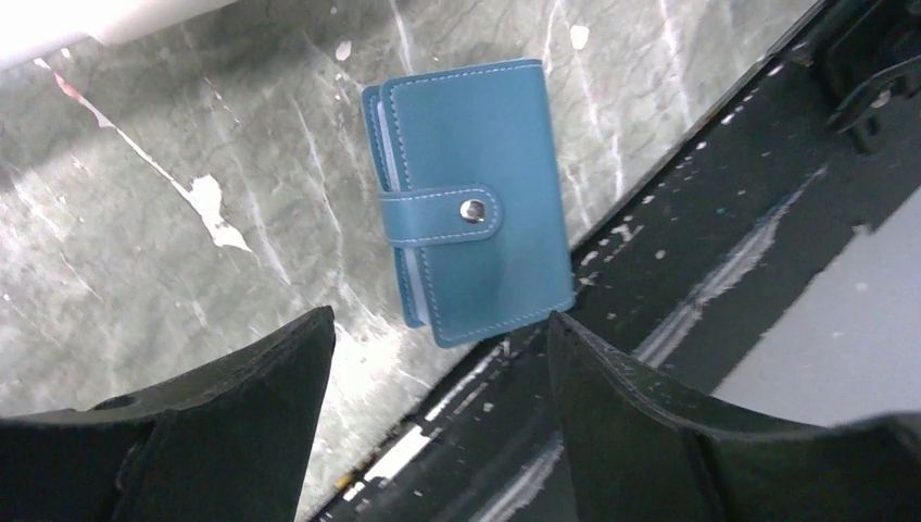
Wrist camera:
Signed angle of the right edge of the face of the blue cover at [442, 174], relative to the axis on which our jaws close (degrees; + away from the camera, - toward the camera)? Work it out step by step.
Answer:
Normal (right, down, forward): x=0.35, y=0.12, z=-0.93
Line between the fingertips: x=1.00, y=0.01, z=0.00
Result: 21
